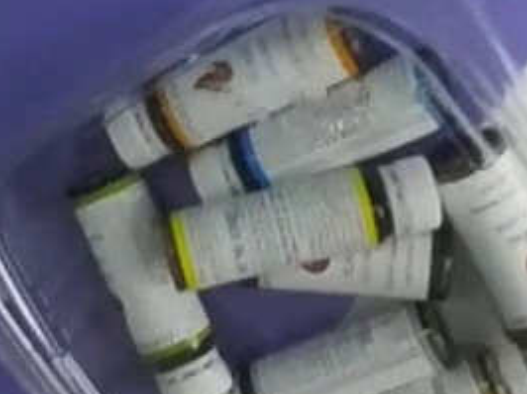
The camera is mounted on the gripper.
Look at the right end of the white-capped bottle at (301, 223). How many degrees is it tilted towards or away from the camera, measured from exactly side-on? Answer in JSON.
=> {"direction": "none", "degrees": 0}
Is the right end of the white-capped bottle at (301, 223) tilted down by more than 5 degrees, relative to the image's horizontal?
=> nope
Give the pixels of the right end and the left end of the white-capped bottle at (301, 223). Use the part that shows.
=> (437, 186) and (169, 258)
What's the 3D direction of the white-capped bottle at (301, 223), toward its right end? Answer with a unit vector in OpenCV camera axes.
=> x=0.96, y=-0.26, z=-0.01
